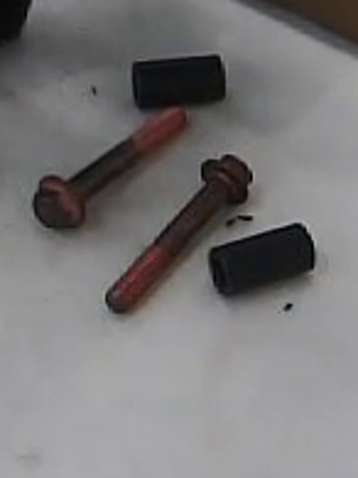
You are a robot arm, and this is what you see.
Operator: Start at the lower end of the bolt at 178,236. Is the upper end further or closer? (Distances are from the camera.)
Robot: Further
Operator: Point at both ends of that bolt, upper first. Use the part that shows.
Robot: 243,161 and 113,311
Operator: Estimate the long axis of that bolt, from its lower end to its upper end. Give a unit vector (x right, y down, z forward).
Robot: [0.57, -0.66, 0.49]
